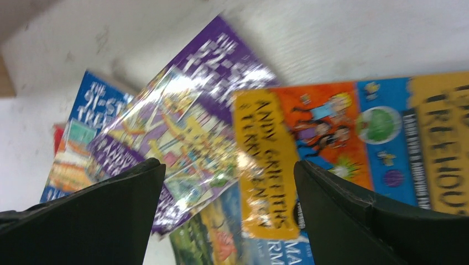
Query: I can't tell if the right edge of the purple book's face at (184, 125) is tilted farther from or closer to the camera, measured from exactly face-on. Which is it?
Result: Closer.
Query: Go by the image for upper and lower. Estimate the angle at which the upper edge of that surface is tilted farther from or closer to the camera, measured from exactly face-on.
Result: 6° closer.
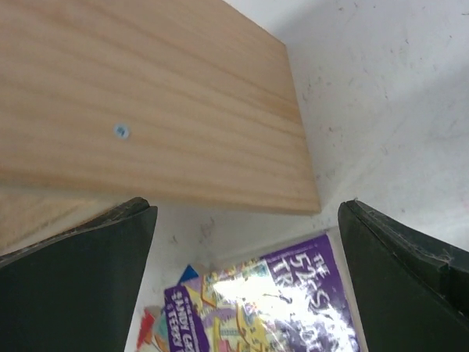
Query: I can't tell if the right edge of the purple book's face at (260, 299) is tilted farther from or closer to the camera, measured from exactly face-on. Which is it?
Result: Closer.
